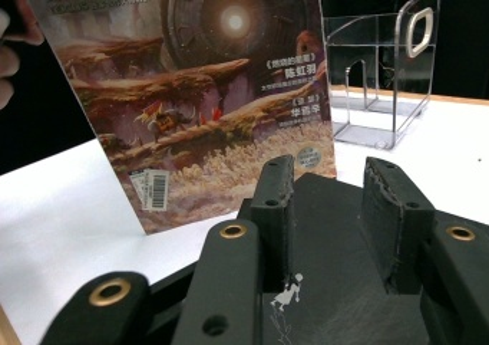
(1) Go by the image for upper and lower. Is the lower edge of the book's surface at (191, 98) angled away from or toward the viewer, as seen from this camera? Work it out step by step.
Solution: Normal (right, down, forward): (0.11, 0.43, -0.90)
Result: Away from the viewer.
